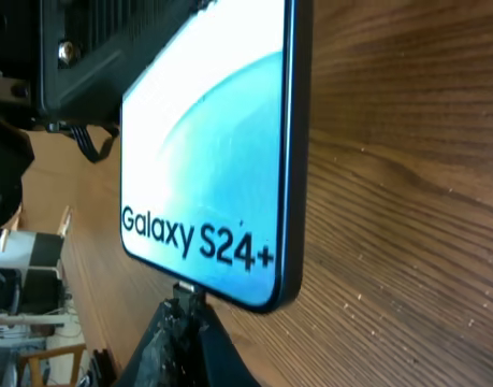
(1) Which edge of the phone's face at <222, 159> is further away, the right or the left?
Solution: Left
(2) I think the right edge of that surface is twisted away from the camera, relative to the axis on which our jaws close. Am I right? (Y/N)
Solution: N
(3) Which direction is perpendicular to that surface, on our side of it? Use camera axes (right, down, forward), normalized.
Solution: x=-0.67, y=0.02, z=-0.74
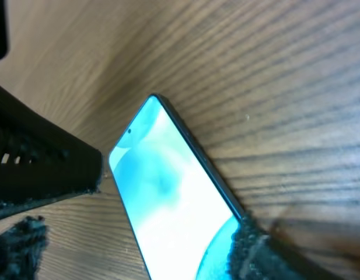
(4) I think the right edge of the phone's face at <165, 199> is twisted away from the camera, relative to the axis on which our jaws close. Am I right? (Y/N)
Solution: N
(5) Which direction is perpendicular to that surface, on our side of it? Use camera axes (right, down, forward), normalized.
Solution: x=-0.63, y=-0.16, z=-0.76
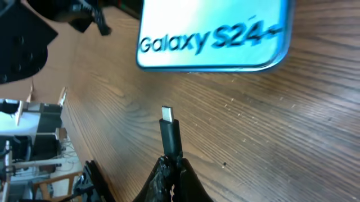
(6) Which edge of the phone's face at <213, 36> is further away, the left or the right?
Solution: Left
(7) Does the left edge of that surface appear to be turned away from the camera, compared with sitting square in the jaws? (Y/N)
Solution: Y
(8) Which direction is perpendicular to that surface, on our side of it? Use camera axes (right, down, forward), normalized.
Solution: x=-0.55, y=-0.07, z=-0.83
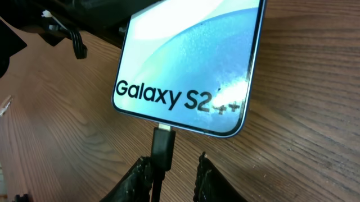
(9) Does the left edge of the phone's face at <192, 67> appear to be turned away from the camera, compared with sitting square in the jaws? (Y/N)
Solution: Y
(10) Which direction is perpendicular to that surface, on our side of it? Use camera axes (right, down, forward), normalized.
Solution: x=-0.41, y=-0.14, z=-0.90
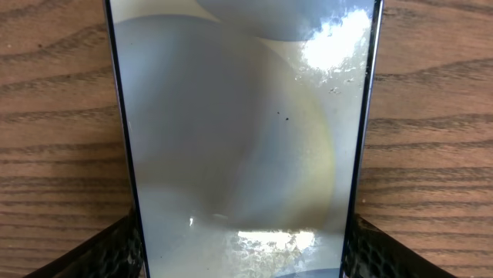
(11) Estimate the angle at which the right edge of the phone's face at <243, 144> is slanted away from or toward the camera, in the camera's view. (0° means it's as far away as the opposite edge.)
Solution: 2° toward
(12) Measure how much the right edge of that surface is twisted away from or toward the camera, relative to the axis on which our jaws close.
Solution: 1° toward
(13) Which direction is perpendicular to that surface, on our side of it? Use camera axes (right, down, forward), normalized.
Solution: x=-0.02, y=0.27, z=-0.96
